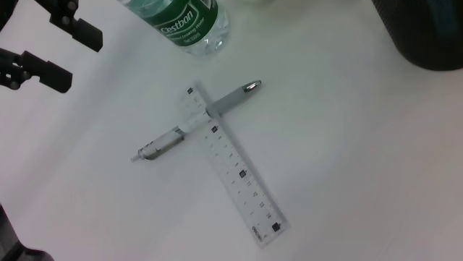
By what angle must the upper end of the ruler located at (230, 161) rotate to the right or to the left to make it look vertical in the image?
Turn it 29° right
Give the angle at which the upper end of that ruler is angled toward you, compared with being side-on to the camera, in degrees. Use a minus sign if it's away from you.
-33
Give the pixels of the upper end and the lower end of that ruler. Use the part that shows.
(189, 87) and (274, 240)
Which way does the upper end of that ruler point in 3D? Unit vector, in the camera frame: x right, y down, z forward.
x=-0.42, y=-0.71, z=0.57
